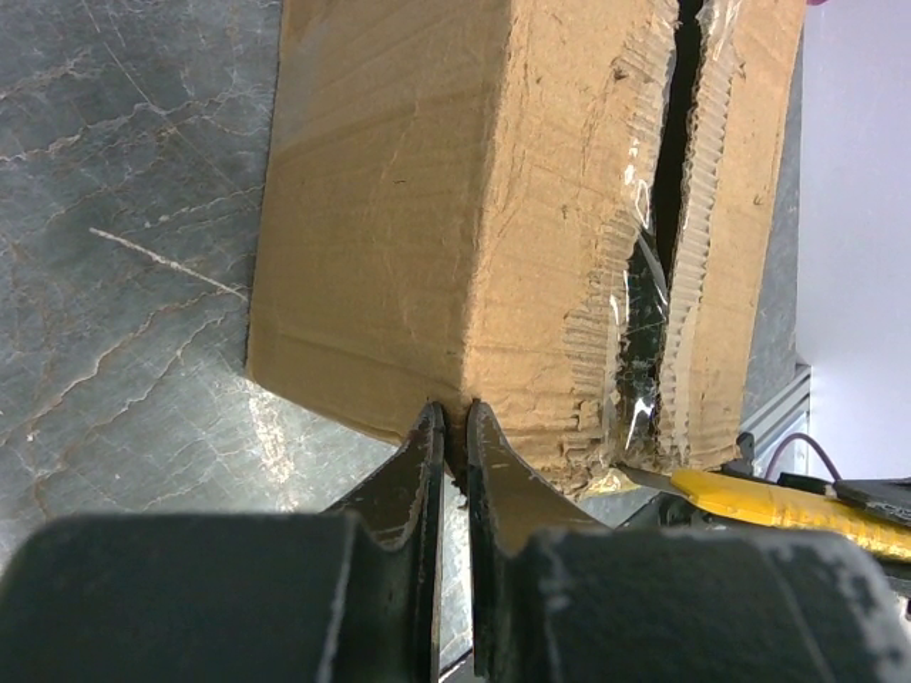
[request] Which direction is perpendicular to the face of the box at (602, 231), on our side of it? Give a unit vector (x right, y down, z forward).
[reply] (0.60, 0.15, -0.79)
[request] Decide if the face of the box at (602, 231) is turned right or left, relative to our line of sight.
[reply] Right.
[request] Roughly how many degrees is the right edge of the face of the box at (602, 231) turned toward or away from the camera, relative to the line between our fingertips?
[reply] Away by 38 degrees.
